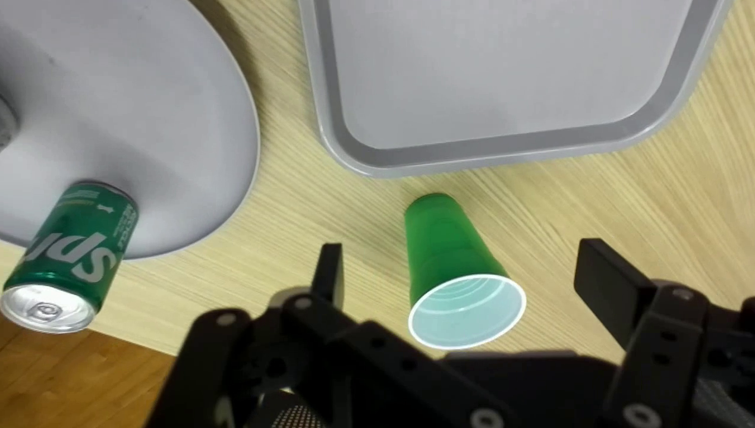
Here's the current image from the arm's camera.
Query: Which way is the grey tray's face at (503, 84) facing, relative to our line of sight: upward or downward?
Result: downward
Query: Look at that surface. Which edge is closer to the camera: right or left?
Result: the left edge
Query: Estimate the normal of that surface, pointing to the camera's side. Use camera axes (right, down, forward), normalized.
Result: (0.11, 0.63, -0.77)
